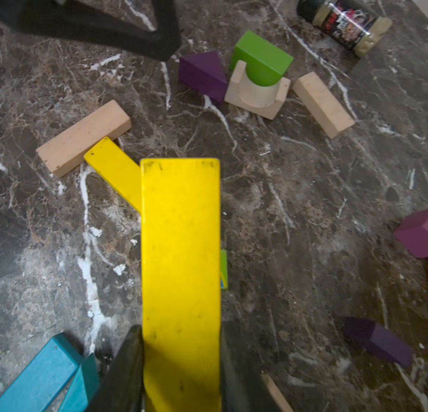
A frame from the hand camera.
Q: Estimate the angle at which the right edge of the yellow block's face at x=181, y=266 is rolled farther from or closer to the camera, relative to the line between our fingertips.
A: 2° farther
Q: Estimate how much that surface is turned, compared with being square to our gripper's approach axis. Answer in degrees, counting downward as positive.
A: -26
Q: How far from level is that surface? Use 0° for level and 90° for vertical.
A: 18°
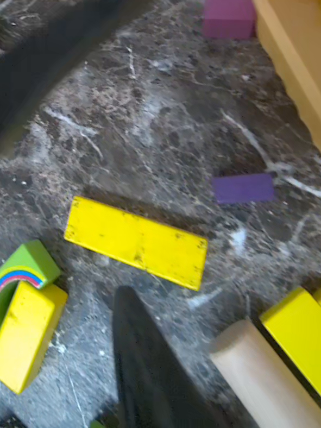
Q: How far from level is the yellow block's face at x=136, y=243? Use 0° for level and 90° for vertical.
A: 1°
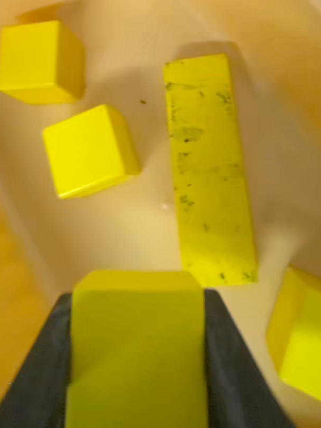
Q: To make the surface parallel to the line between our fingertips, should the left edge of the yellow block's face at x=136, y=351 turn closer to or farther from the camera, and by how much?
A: Turn it 2° closer to the camera
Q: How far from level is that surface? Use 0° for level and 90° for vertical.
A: 10°
